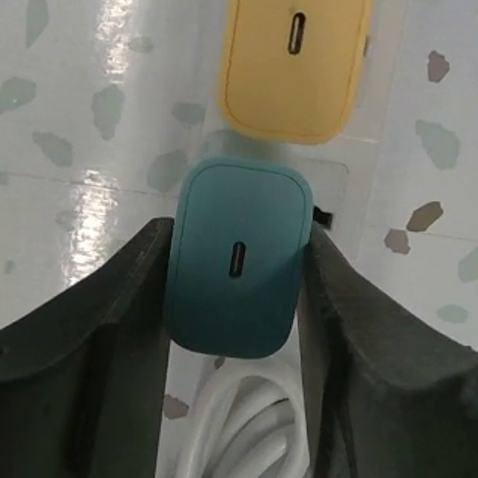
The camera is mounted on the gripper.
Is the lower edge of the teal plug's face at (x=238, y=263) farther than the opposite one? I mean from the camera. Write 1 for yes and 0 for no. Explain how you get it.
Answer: Normal (right, down, forward): x=0.00, y=0.27, z=-0.96
Result: 1
